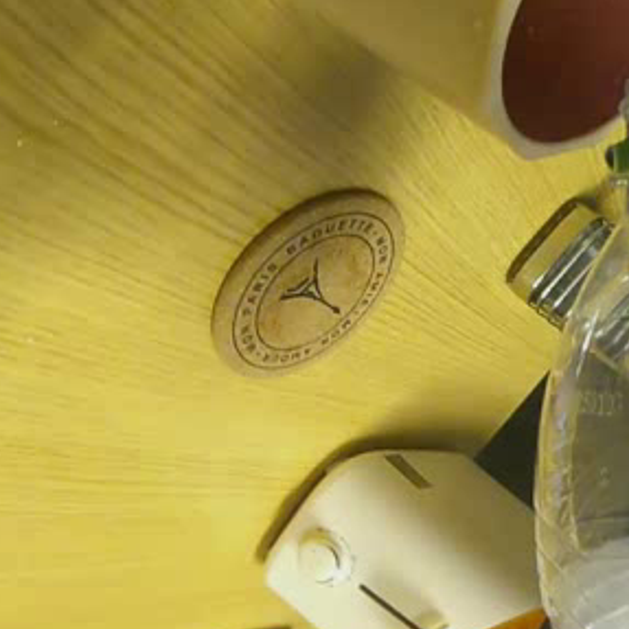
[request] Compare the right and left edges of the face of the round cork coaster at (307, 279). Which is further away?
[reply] the right edge
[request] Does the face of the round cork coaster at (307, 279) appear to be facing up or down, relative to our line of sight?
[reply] down
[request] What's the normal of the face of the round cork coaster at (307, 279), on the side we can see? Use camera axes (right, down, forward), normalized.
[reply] [0.64, 0.47, -0.61]
